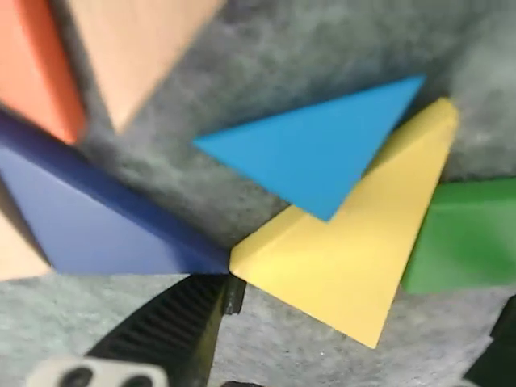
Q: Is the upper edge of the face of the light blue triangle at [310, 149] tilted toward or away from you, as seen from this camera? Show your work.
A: Normal (right, down, forward): (-0.10, 0.44, -0.89)
Result: toward
